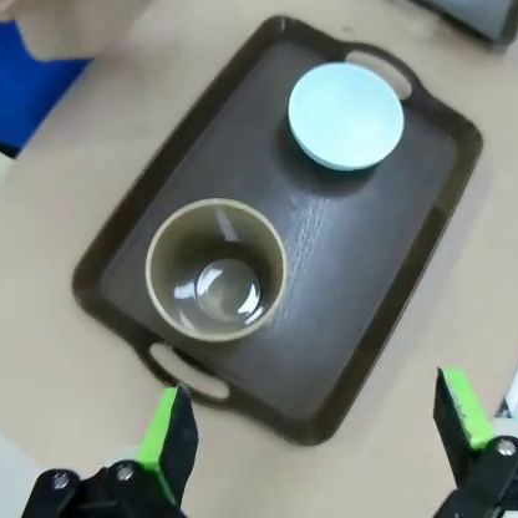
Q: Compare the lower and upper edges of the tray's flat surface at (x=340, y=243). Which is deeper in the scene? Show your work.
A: Normal (right, down, forward): x=0.03, y=-0.17, z=-0.99
Result: Upper.
